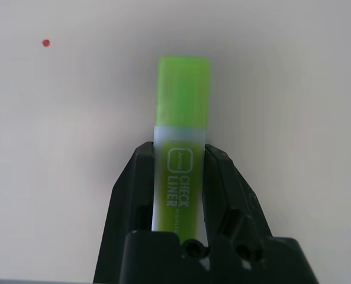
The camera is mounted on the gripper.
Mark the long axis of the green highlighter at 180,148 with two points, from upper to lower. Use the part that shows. 188,57 and 172,241
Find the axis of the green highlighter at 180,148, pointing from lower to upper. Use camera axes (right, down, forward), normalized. x=0.09, y=-1.00, z=-0.05
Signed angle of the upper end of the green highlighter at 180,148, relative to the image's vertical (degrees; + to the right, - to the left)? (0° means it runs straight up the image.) 5
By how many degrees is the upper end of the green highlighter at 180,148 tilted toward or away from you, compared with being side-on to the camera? 5 degrees toward me.
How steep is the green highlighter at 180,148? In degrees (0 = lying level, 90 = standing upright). 1 degree.
